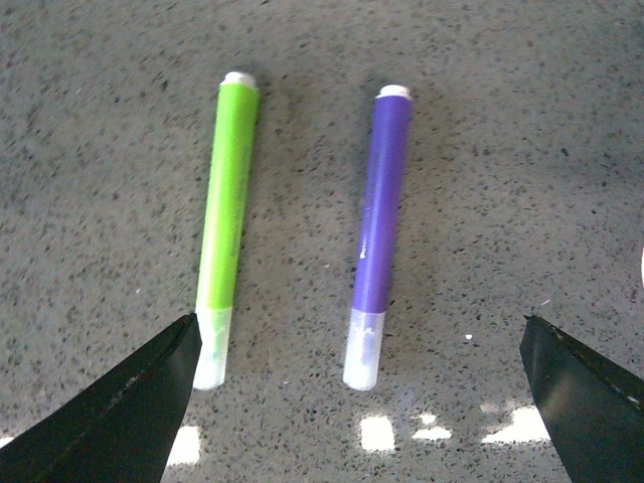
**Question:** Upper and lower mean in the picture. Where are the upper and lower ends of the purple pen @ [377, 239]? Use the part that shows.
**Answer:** [398, 85] and [356, 389]

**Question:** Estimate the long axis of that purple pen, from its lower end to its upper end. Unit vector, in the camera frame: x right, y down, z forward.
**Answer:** (0.13, -0.99, -0.04)

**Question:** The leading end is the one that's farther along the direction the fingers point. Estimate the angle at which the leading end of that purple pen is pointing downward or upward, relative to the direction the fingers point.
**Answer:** 63° upward

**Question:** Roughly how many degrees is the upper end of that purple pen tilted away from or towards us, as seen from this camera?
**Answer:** 1° towards us

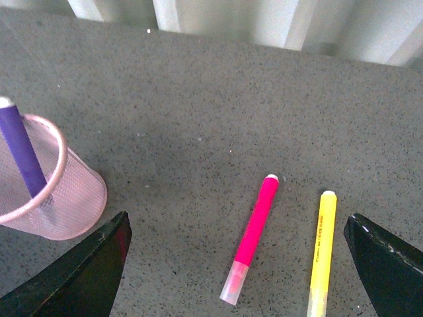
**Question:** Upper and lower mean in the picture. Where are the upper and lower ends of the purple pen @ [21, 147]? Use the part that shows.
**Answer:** [0, 96] and [39, 195]

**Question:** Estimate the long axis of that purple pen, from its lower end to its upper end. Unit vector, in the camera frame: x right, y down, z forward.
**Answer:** (-0.05, -0.90, -0.43)

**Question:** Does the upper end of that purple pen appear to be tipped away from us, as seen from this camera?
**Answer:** No

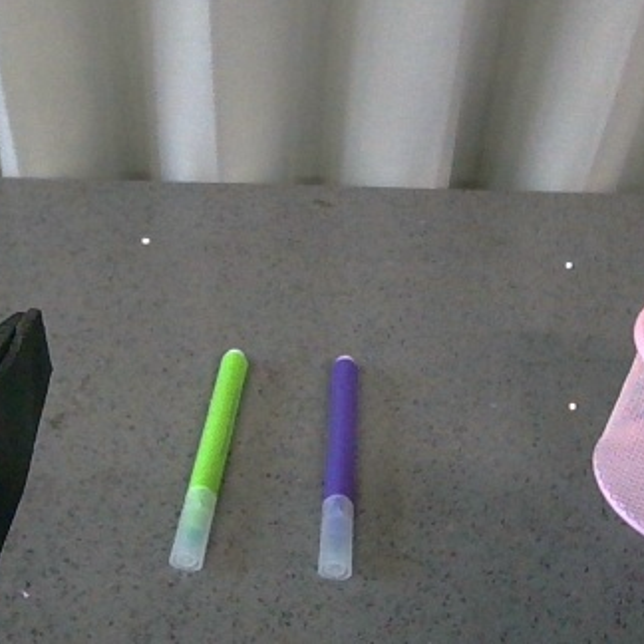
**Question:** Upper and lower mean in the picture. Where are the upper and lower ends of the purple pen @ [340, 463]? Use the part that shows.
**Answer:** [346, 356] and [334, 578]

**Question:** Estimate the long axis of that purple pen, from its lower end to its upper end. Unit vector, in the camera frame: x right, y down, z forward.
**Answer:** (0.06, -0.69, 0.72)

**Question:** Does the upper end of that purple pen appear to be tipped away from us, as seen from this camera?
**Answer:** Yes

